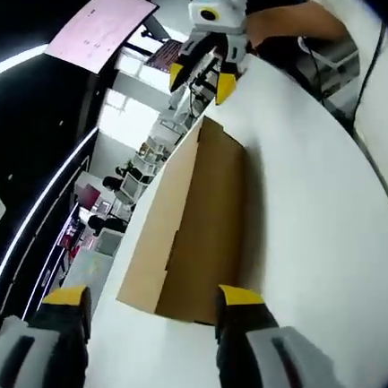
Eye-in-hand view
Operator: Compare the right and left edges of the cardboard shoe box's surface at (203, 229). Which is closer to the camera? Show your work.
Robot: Normal (right, down, forward): x=0.59, y=-0.41, z=-0.70
Result: Left.
